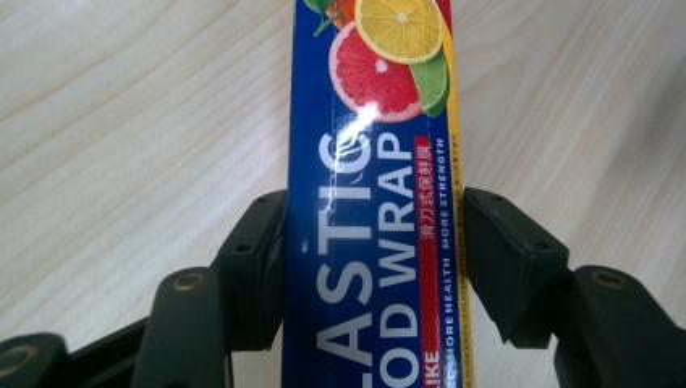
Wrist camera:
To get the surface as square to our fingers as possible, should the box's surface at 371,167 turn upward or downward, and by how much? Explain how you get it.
Normal (right, down, forward): [0.05, -0.16, -0.99]
Fingers: [0.00, -0.32, 0.95]
Result: turn it 28° down
